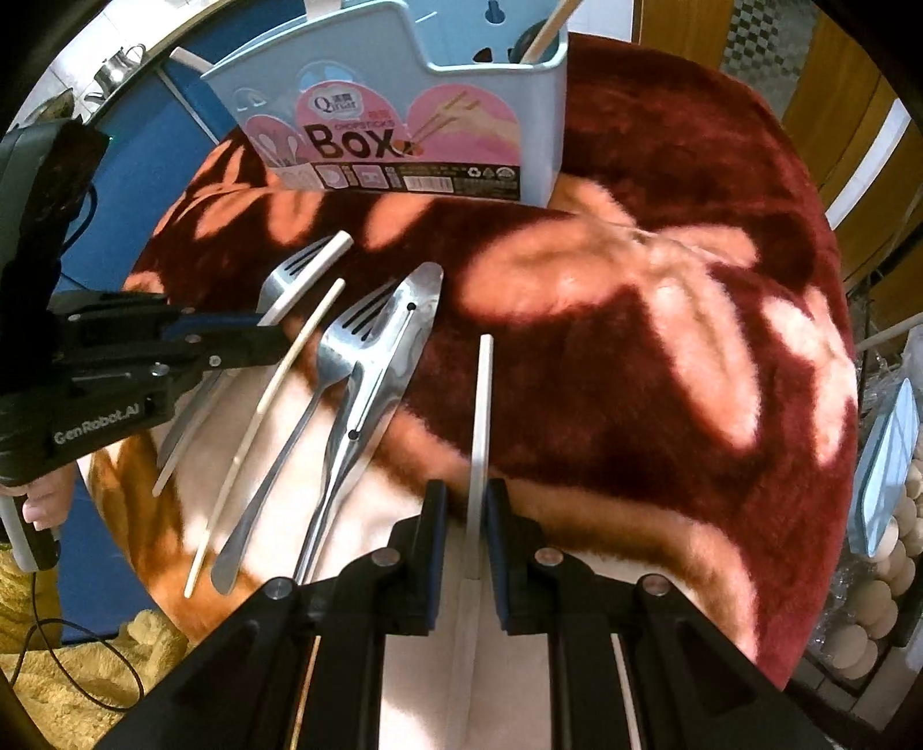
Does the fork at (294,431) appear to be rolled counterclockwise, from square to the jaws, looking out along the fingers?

no

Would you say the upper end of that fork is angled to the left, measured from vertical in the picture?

no

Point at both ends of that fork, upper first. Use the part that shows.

(390,278) and (220,592)

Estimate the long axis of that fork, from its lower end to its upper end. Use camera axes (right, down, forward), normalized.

x=0.54, y=-0.84, z=0.09

